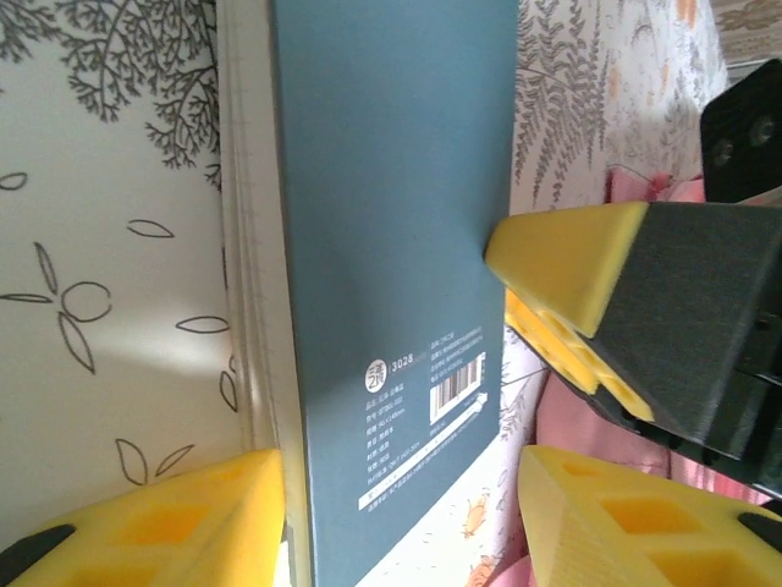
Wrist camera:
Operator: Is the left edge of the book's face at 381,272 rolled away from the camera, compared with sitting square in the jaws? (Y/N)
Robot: N
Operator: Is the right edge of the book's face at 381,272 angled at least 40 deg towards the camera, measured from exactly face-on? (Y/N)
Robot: N
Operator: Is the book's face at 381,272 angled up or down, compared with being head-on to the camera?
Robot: Down
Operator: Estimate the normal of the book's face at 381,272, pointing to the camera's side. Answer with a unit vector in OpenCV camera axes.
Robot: [0.79, 0.16, -0.59]
